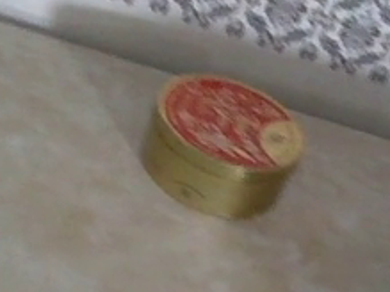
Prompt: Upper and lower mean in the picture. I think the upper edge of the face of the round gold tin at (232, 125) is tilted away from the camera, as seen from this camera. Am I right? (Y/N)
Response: Y

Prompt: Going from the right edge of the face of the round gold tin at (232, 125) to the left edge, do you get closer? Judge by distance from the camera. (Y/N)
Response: Y

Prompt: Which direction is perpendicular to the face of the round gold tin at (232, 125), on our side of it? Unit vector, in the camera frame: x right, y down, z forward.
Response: x=0.29, y=-0.76, z=-0.58

